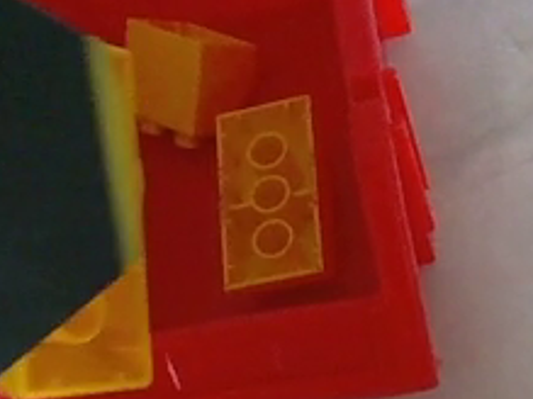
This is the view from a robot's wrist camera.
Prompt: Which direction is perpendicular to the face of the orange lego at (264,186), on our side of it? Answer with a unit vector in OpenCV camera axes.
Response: [-0.33, -0.52, -0.79]

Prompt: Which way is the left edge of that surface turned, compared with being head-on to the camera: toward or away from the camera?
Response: away

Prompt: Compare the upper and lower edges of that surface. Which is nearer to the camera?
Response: lower

